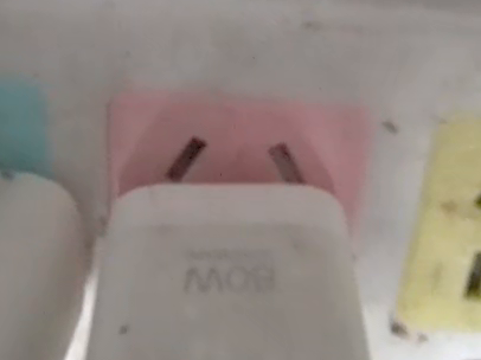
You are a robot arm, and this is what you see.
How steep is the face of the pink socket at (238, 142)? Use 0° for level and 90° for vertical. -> 6°
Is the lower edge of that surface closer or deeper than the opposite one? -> deeper
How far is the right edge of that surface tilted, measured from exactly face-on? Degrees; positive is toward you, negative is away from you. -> 0
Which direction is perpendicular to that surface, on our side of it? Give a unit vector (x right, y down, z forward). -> [0.00, 0.47, -0.88]
